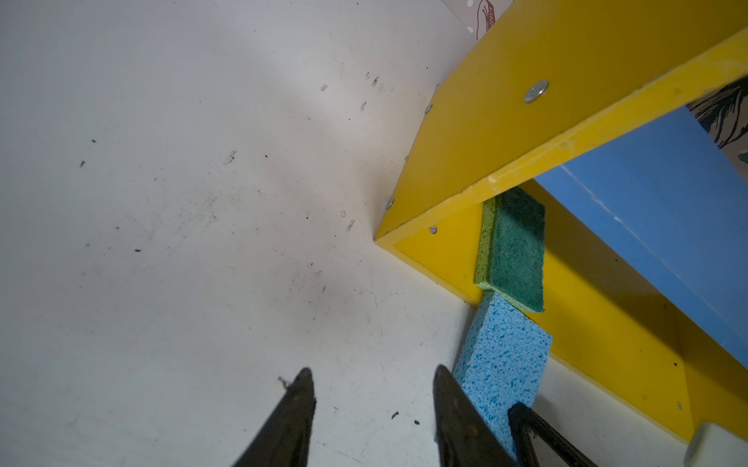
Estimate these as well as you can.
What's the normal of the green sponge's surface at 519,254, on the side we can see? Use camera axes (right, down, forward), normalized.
x=0.44, y=-0.24, z=-0.87
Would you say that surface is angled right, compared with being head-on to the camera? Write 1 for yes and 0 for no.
1
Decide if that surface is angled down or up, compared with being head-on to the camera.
up
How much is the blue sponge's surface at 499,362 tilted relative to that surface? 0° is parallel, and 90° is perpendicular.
8 degrees
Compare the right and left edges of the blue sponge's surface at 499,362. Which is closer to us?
the left edge
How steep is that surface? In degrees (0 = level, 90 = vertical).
9 degrees
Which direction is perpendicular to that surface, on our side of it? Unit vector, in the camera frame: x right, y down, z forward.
x=0.34, y=-0.16, z=-0.93
